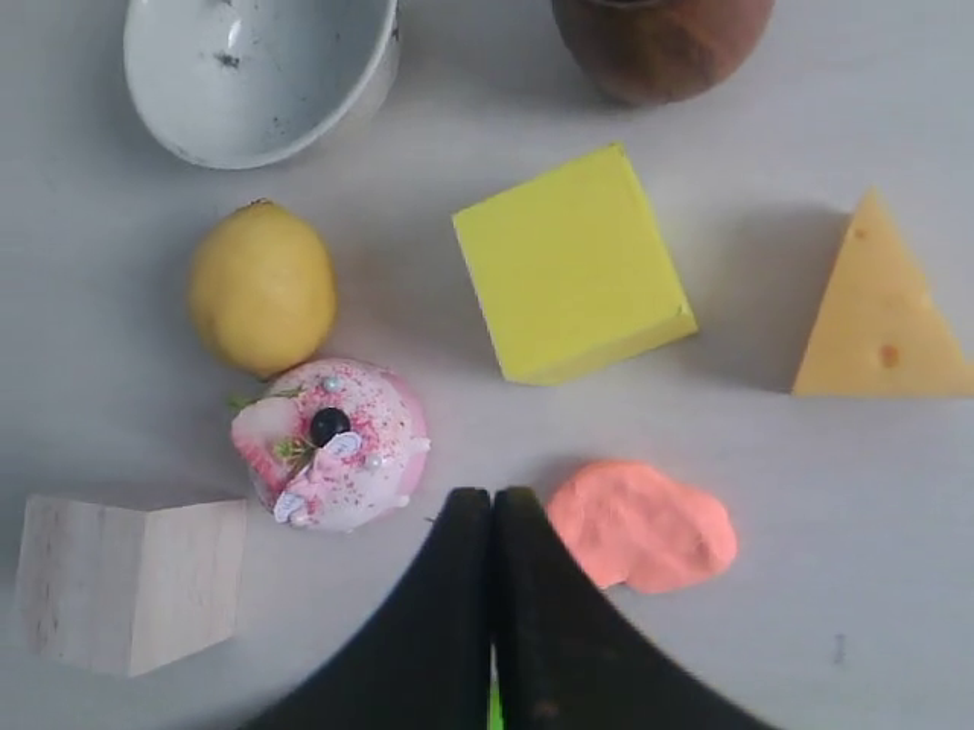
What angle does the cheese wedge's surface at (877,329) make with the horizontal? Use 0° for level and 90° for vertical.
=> 1 degree
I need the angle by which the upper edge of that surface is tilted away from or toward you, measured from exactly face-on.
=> 7 degrees away
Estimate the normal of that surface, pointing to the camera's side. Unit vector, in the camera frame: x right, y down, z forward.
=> [-0.34, -0.08, -0.94]
